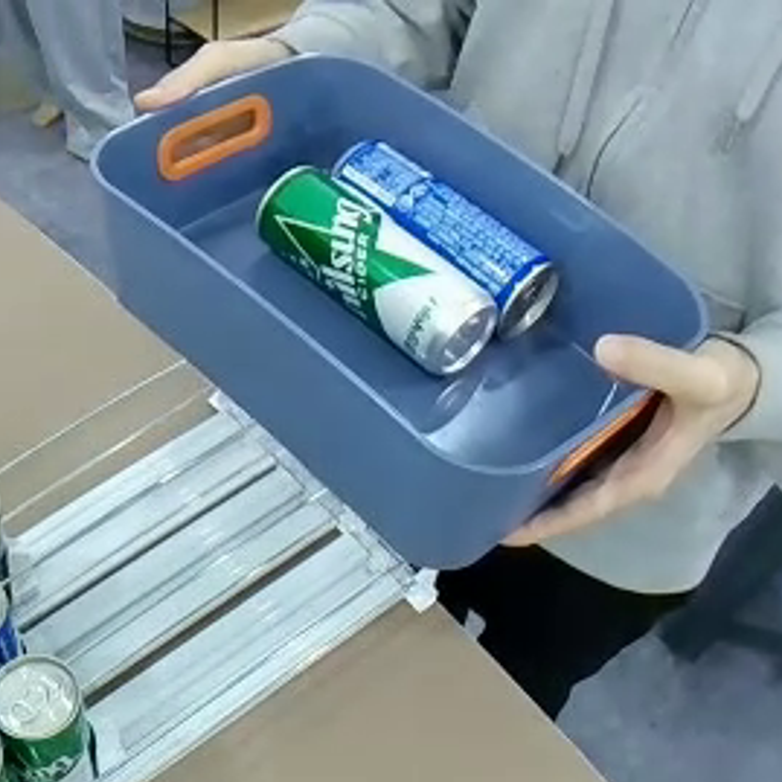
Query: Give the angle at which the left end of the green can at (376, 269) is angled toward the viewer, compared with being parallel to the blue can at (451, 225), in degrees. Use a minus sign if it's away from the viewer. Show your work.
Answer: Ends: left (270, 191); right (480, 352)
Axis, right to left (right, down, forward): x=-0.72, y=-0.61, z=0.33
Other ends: left (346, 150); right (552, 304)
Other axis, right to left: x=-0.72, y=-0.62, z=0.31
Result: -1
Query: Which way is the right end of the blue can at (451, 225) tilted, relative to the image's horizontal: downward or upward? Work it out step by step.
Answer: Ends: right (552, 304); left (346, 150)
Result: downward
